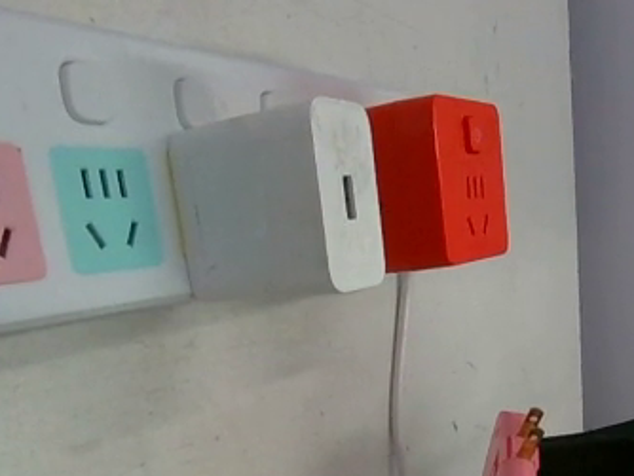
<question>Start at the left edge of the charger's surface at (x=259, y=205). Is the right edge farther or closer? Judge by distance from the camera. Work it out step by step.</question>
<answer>Normal (right, down, forward): (-0.58, 0.05, -0.81)
Result: Closer.</answer>
